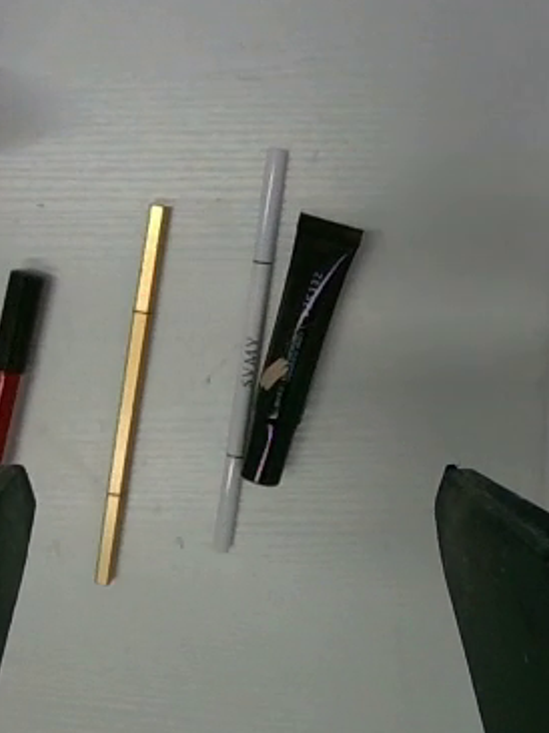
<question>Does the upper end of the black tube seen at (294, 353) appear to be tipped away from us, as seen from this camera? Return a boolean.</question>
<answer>False</answer>
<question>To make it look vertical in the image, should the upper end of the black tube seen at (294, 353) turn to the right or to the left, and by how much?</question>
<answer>Turn it to the left by 15°</answer>
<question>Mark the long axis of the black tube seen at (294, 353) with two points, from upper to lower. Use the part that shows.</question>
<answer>(328, 220) and (259, 484)</answer>
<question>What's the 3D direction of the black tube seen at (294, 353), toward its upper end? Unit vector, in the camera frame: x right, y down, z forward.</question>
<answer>x=0.24, y=-0.95, z=-0.17</answer>
